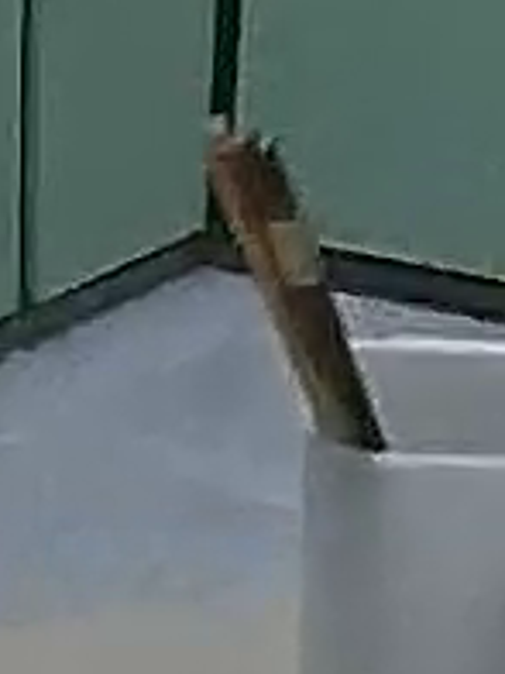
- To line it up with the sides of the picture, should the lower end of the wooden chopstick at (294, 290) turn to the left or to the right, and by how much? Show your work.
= Ends: lower (363, 457); upper (225, 123)
Result: turn it 22 degrees left
